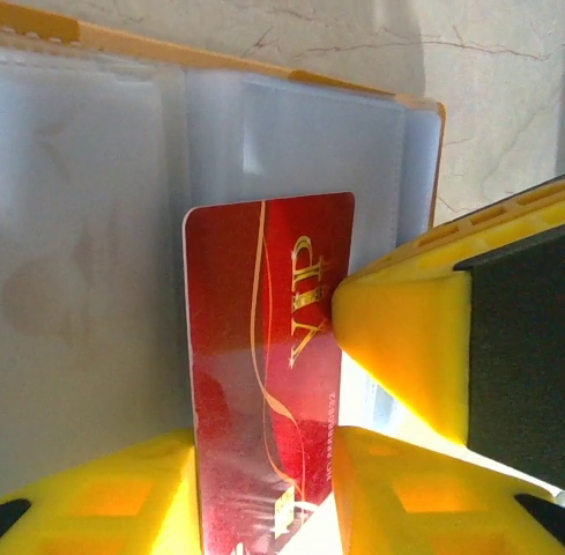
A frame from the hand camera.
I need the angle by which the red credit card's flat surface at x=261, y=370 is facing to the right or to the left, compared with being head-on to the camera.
To the right by 47 deg.
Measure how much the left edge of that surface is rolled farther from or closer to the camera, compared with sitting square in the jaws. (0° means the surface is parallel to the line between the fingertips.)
Closer to the camera by 44 deg.
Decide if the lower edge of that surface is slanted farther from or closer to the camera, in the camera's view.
Farther from the camera.
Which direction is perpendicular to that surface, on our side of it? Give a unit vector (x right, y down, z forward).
[0.72, 0.18, -0.67]
